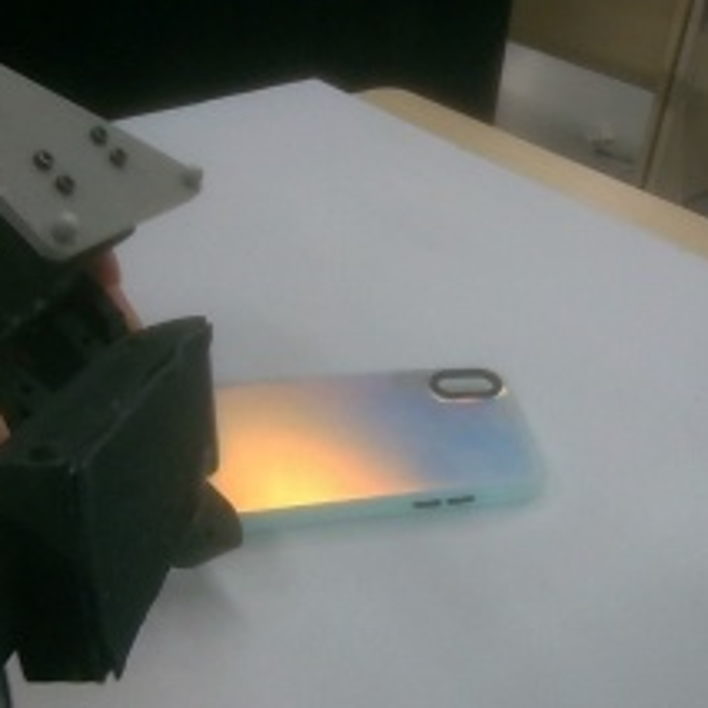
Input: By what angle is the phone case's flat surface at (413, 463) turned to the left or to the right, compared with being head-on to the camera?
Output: 4 degrees to the right
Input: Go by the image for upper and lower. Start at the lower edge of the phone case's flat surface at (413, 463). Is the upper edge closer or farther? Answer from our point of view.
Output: Farther
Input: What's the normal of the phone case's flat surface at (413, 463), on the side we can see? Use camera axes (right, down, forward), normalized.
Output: x=0.00, y=-0.80, z=-0.60
